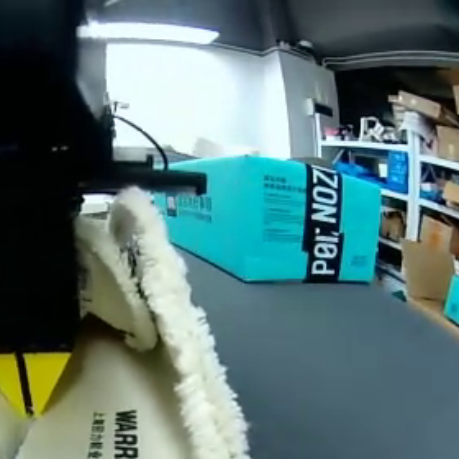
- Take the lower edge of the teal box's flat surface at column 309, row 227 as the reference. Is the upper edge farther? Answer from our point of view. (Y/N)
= N
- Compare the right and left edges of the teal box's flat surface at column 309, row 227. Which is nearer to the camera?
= Left.
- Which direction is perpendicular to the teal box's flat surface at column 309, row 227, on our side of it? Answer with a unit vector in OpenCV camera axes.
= x=0.46, y=0.15, z=-0.88
